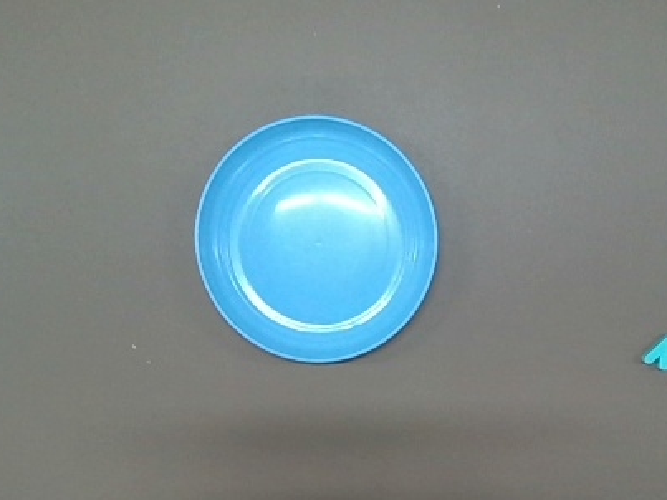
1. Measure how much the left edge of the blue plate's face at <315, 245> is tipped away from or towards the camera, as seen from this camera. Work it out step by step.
Normal (right, down, forward): x=-0.06, y=-0.04, z=-1.00
Result: away from the camera by 5°
